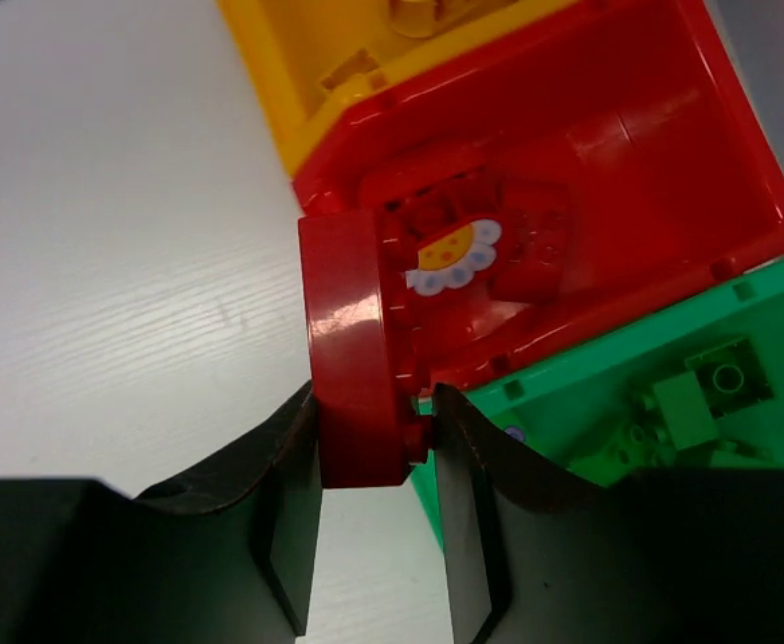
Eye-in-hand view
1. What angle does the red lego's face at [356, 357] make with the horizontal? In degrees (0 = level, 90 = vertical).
4 degrees
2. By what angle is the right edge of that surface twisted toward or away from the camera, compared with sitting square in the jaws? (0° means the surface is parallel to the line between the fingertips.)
9 degrees toward
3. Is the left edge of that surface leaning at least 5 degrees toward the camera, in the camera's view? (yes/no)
no
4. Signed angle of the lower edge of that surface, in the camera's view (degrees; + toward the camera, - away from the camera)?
0
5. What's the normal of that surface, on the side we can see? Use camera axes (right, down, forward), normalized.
x=-0.16, y=-0.06, z=-0.99
